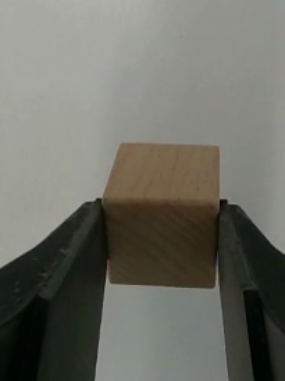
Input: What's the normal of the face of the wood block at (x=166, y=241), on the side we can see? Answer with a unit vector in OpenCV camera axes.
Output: x=-0.11, y=0.56, z=-0.82
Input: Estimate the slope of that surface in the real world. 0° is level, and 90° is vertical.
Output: 11 degrees.
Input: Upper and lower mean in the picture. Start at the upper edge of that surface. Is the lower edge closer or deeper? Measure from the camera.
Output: Deeper.
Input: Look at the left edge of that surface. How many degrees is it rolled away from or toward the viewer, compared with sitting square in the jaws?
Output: Away by 3 degrees.
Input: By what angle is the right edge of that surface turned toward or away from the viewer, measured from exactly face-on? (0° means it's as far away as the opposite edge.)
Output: Toward by 5 degrees.
